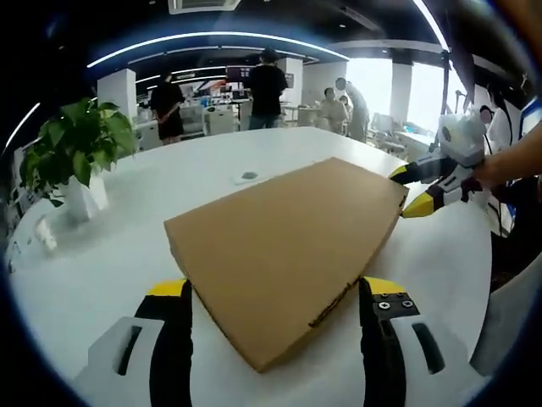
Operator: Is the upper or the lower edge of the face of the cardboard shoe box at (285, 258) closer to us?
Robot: lower
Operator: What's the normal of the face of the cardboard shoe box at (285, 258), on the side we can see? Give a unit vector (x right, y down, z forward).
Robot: (0.02, -0.82, -0.57)
